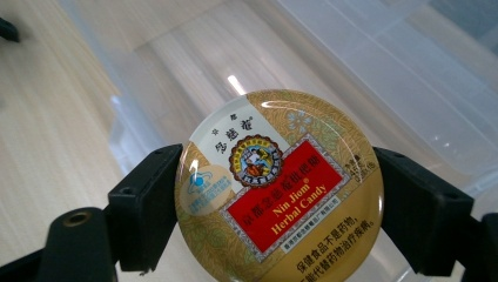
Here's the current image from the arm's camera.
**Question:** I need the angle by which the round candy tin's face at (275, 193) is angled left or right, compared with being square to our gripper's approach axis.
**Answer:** Left by 2 deg.

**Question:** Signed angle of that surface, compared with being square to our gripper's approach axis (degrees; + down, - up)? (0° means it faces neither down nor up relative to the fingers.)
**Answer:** -30

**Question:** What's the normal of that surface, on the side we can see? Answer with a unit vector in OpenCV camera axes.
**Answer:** (-0.02, -0.22, -0.98)

